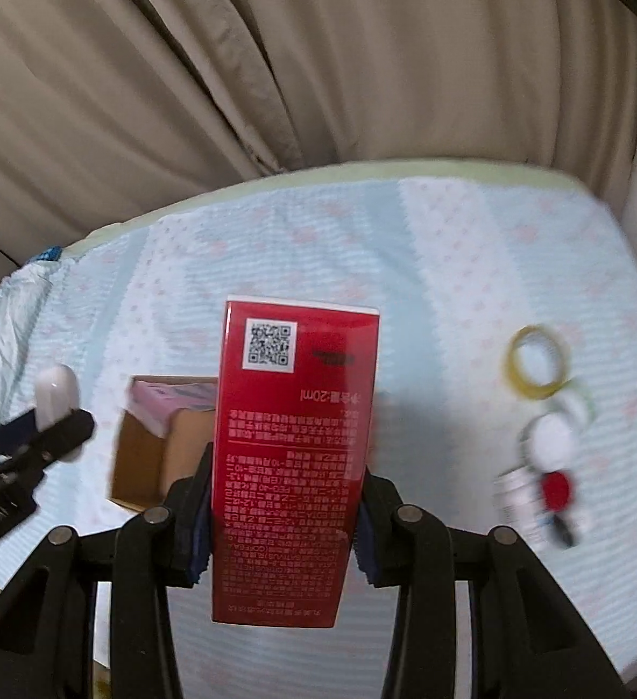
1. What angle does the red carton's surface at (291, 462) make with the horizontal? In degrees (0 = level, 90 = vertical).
30 degrees
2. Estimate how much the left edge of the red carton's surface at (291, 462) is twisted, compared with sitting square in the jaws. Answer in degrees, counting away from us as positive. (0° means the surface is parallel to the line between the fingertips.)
-1
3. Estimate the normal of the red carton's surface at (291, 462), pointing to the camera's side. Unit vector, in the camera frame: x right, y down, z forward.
(0.13, -0.04, -0.99)
